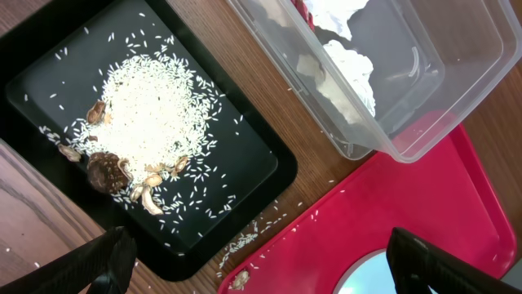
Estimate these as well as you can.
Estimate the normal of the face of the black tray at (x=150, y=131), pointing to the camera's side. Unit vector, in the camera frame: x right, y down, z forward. x=0.23, y=0.10, z=-0.97
